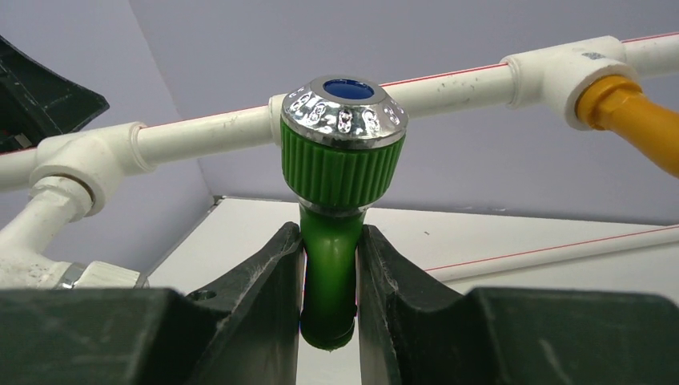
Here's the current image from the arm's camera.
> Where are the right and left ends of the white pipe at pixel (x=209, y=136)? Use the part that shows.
(x=272, y=124) and (x=138, y=149)
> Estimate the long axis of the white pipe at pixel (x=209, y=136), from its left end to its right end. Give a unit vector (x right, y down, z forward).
x=0.98, y=-0.16, z=-0.07
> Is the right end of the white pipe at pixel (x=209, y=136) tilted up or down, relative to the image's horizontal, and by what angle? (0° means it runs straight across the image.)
11 degrees up
